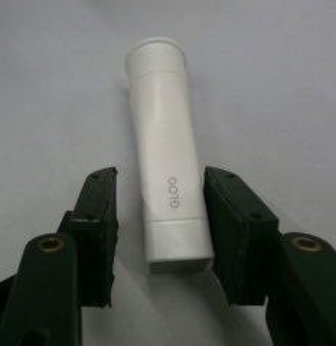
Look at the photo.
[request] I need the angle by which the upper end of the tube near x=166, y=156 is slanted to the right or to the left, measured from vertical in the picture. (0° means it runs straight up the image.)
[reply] 6° left
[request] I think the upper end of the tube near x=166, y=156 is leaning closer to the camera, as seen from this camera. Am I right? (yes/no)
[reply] no
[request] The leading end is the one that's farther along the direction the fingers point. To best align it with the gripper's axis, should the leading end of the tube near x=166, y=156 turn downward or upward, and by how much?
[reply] turn it 43° down
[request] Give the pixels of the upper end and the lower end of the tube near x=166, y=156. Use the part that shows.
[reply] x=153, y=37 and x=179, y=271
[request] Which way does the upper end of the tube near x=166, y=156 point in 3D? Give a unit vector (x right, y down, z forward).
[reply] x=-0.09, y=-0.87, z=0.48
